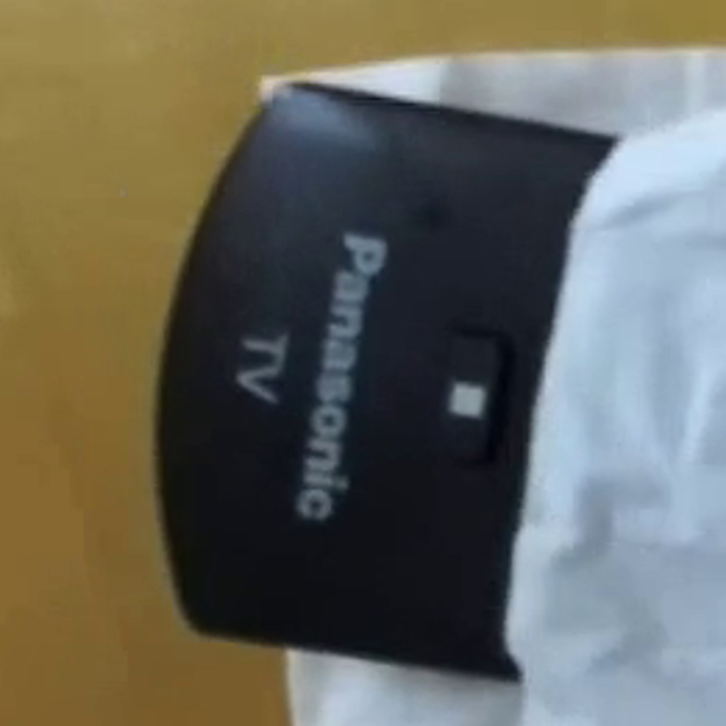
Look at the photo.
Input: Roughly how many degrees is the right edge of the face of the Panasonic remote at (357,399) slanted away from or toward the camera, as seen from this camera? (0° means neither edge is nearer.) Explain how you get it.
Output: Normal (right, down, forward): [-0.36, 0.14, -0.92]
Result: 21 degrees toward the camera
